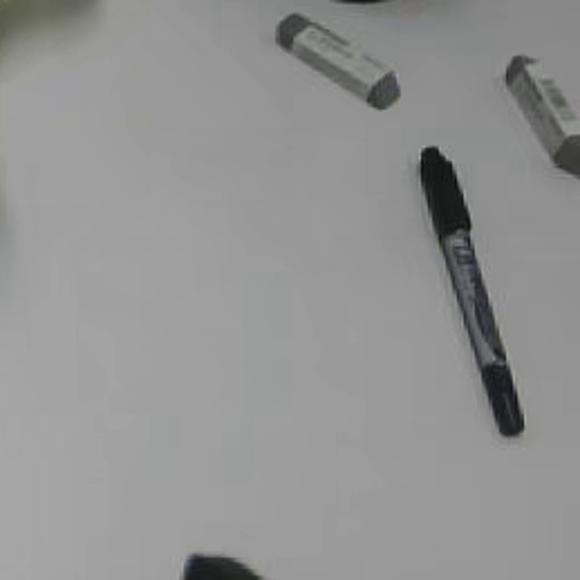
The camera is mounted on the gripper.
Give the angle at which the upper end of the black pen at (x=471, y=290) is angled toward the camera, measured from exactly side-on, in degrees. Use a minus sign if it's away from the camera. -30
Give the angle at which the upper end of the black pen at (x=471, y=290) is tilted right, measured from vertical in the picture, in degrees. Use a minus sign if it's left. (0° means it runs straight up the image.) -17
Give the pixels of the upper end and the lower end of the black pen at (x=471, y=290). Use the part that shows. (x=429, y=148) and (x=514, y=435)
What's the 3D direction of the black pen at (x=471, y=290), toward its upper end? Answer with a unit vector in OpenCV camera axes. [-0.16, -0.83, 0.53]
